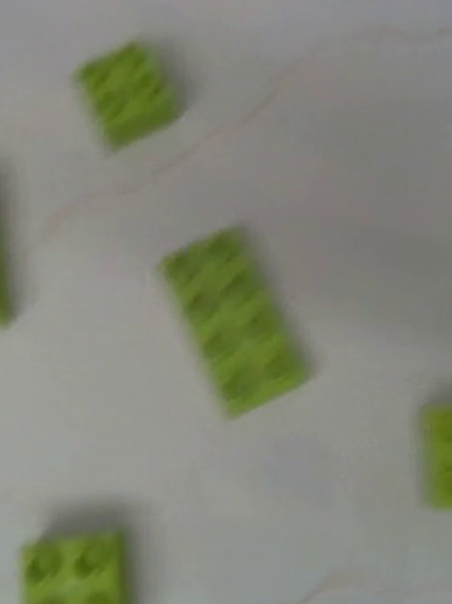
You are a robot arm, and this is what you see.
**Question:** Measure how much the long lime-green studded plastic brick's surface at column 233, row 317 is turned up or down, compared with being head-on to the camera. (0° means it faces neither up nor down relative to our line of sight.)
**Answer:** up by 11 degrees

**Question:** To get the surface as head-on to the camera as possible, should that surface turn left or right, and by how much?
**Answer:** turn it right by 6 degrees

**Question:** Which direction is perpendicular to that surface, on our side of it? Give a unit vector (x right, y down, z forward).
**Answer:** x=-0.12, y=-0.22, z=-0.97

